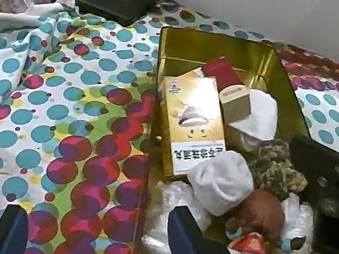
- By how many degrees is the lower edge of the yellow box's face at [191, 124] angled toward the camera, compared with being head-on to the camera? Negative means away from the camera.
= 14
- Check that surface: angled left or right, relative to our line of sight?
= right
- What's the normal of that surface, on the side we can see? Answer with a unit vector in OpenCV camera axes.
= [0.27, -0.23, -0.94]
